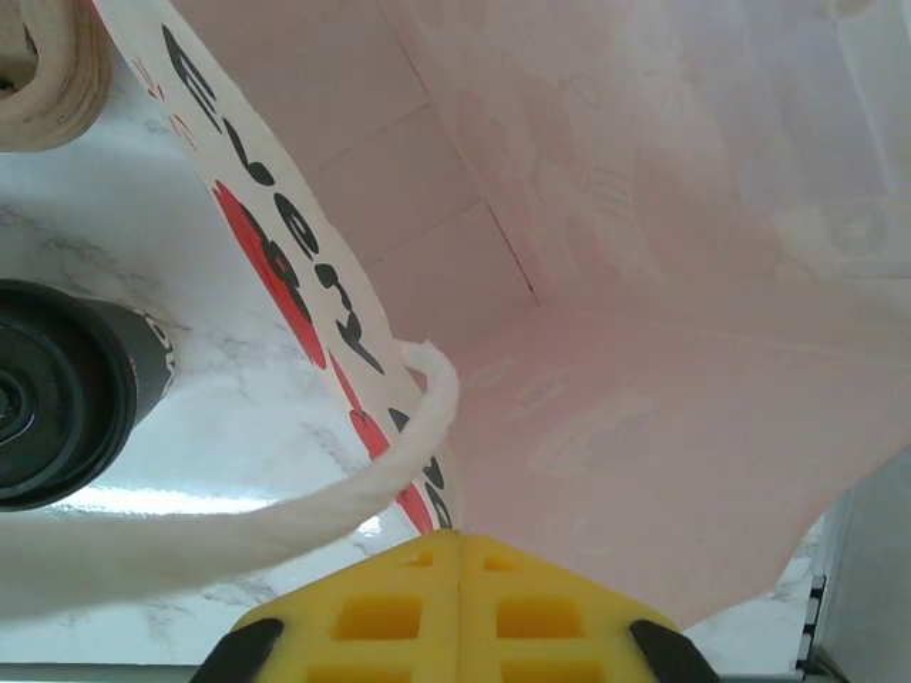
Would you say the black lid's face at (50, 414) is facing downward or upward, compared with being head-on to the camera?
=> down
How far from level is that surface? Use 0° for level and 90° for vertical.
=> 1°
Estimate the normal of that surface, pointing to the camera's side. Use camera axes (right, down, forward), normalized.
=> x=0.18, y=0.10, z=-0.98
